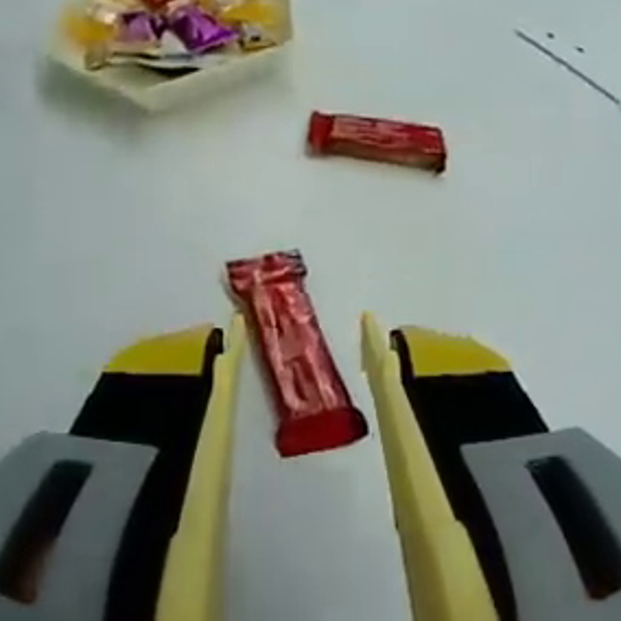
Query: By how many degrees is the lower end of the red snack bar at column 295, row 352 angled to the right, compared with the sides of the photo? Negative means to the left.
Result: 18
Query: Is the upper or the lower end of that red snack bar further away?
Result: The upper end.
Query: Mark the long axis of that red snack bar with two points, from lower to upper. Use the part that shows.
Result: column 328, row 449 and column 264, row 253
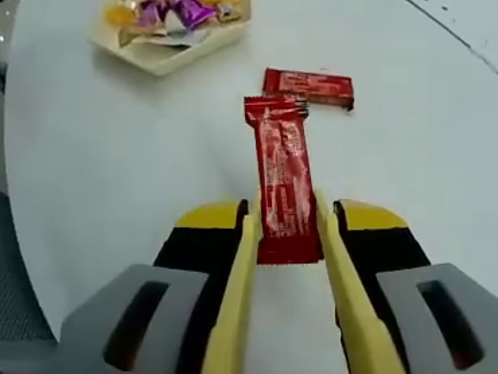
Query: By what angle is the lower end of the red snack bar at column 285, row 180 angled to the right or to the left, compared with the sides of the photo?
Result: To the right by 7°.
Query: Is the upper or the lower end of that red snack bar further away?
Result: The upper end.
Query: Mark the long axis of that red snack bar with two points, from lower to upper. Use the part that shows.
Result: column 297, row 264 and column 274, row 94
